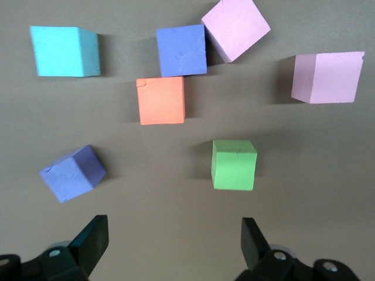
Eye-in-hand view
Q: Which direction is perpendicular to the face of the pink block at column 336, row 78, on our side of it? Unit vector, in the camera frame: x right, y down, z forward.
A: x=-0.01, y=0.30, z=-0.95
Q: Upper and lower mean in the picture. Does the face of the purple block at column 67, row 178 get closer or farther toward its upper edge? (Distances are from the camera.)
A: closer
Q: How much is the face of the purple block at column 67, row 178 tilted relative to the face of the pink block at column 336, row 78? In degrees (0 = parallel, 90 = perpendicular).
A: 0°
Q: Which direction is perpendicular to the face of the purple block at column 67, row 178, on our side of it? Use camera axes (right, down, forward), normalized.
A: x=-0.01, y=0.30, z=-0.95
